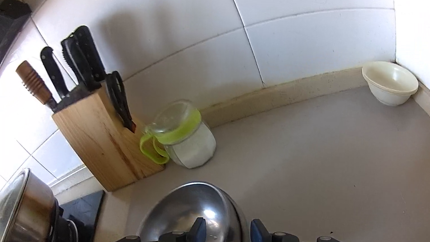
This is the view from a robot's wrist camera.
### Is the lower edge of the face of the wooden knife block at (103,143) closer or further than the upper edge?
further

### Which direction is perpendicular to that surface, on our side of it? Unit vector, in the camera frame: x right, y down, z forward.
(0.10, 0.57, -0.82)

